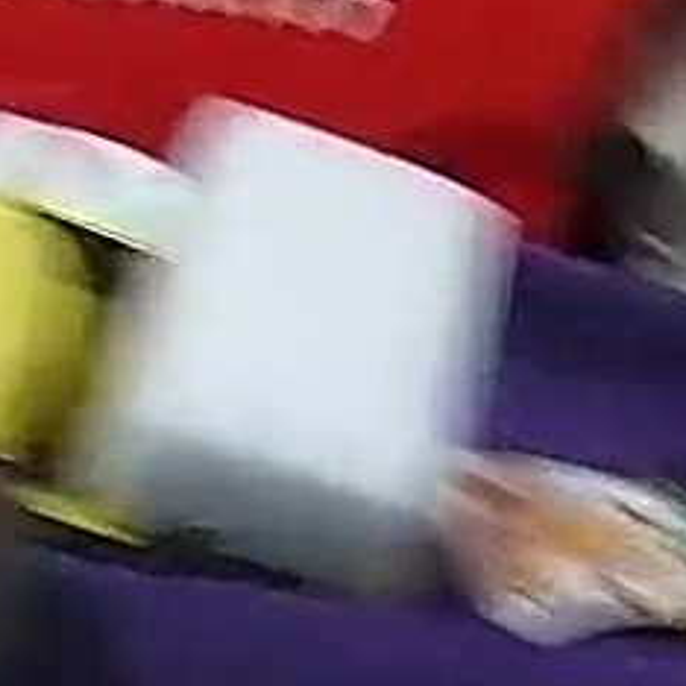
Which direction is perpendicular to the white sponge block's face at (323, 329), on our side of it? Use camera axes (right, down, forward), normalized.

(0.36, -0.57, -0.74)

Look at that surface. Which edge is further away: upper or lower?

upper

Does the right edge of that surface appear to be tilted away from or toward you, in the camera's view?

away

